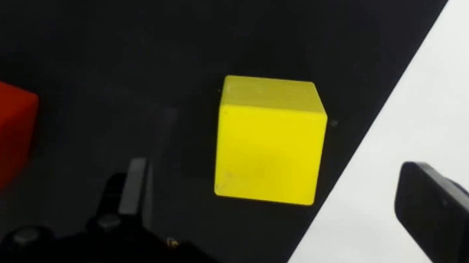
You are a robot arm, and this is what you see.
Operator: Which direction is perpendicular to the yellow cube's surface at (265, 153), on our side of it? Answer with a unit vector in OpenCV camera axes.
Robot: [-0.07, 0.41, -0.91]
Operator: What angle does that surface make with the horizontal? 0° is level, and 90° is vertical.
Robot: 2°
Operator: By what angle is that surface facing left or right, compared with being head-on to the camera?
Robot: 1° left
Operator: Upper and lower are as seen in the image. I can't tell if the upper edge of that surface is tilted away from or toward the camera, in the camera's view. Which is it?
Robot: toward the camera
